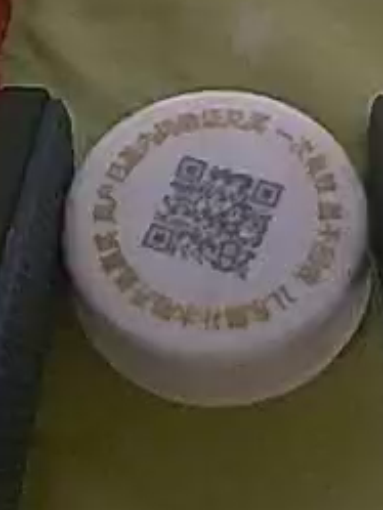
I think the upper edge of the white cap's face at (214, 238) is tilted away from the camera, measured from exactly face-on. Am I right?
Yes

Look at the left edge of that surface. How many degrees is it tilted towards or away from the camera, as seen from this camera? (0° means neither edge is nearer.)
1° away from the camera

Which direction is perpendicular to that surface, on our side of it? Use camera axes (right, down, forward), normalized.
(-0.03, -0.38, -0.92)

